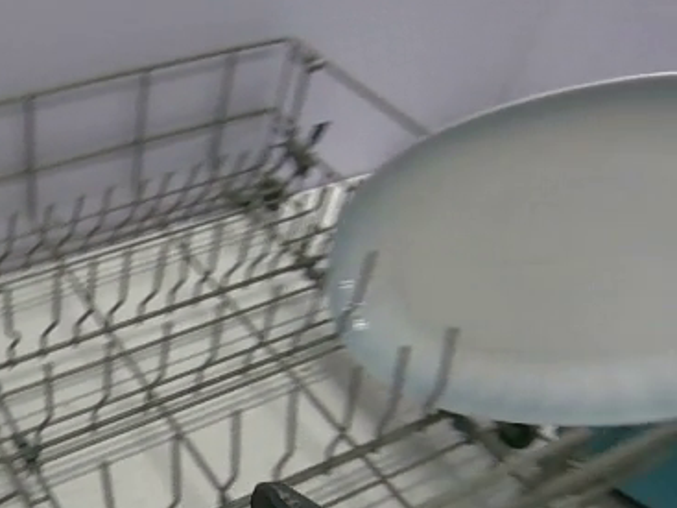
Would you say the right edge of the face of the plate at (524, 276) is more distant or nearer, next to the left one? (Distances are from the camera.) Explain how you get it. Normal (right, down, forward): (-0.60, 0.08, -0.80)
Result: Nearer
